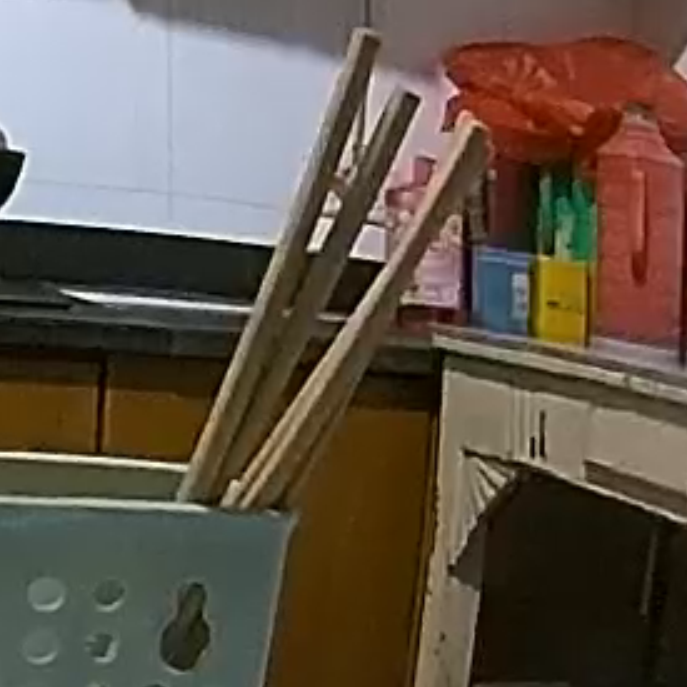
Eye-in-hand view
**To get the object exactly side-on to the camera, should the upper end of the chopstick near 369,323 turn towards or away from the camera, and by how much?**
turn it 1° away from the camera

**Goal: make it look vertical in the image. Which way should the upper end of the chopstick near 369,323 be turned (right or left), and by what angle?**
turn it 31° left

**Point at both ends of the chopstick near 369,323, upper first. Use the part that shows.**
480,130 and 250,514

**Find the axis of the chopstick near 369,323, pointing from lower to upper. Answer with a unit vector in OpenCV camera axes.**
[0.55, -0.83, -0.04]

